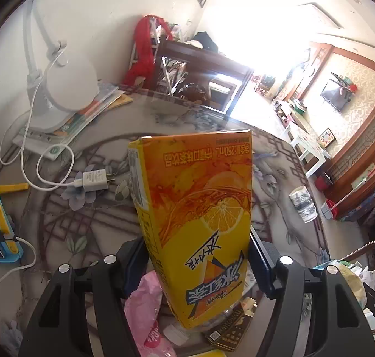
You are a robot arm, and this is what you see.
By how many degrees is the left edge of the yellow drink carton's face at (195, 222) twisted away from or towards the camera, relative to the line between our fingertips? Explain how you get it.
Normal (right, down, forward): [0.42, 0.18, -0.89]
Line between the fingertips: [1.00, 0.01, -0.05]
Result: 28 degrees towards the camera.
